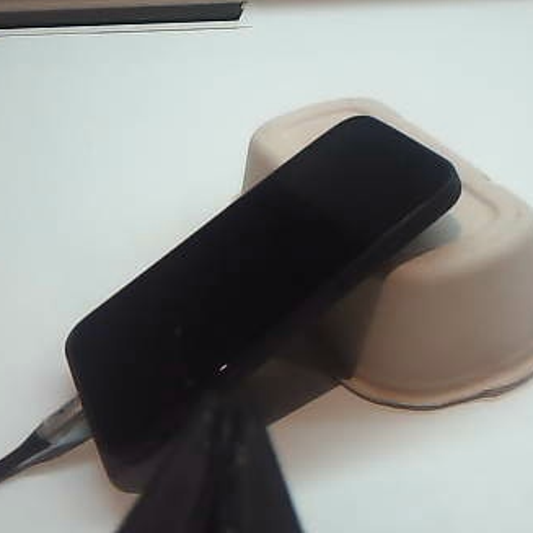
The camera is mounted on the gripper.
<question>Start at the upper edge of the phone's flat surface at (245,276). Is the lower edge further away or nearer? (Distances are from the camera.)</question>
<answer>Nearer.</answer>
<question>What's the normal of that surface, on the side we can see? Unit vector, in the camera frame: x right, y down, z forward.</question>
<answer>x=-0.39, y=-0.58, z=-0.71</answer>
